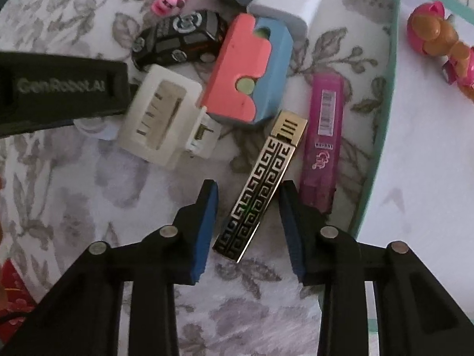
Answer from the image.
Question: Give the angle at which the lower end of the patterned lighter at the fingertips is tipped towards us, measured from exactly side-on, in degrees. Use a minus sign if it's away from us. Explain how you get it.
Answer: Ends: lower x=224, y=256; upper x=294, y=113
Axis, upper to lower (right, down, forward): [-0.44, 0.89, 0.10]
Result: -6

